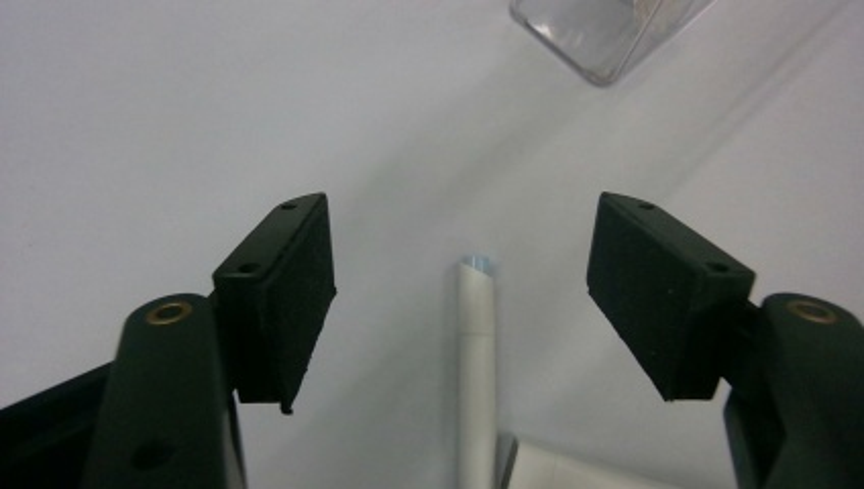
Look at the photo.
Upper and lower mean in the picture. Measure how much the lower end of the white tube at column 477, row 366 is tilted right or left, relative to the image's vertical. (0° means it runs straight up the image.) 0 degrees.
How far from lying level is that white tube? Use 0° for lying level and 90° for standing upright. 1 degree.
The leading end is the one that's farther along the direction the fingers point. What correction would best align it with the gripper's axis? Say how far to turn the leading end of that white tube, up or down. Turn it 59 degrees down.
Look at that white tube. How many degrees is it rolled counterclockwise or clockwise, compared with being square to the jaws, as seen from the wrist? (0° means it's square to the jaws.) 1 degree clockwise.
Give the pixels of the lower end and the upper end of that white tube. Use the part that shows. column 477, row 488 and column 476, row 257
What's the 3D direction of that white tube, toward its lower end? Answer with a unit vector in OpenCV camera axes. (-0.02, 0.97, -0.23)
